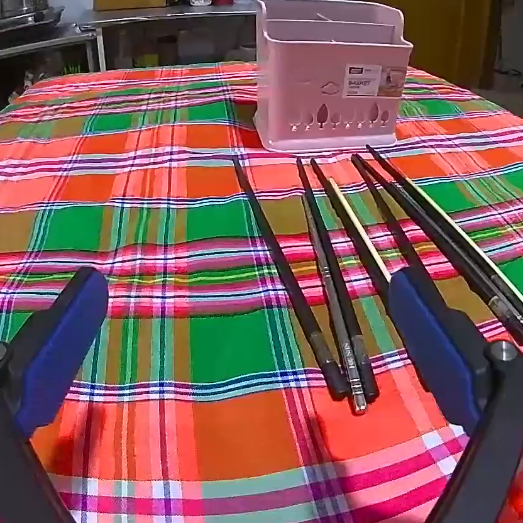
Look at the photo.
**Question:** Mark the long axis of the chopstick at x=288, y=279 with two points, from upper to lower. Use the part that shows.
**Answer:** x=234, y=159 and x=343, y=398

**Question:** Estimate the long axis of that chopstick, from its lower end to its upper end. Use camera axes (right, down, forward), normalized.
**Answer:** (-0.27, -0.68, 0.69)

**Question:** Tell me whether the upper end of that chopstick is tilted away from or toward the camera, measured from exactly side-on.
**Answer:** Away

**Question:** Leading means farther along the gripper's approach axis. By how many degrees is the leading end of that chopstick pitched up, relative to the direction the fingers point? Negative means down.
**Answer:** 14

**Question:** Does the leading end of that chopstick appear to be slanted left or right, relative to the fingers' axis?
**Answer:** Left

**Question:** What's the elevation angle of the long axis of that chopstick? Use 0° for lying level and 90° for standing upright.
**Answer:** 0 degrees

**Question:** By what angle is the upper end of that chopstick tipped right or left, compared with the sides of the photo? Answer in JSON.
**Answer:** {"direction": "left", "degrees": 24}

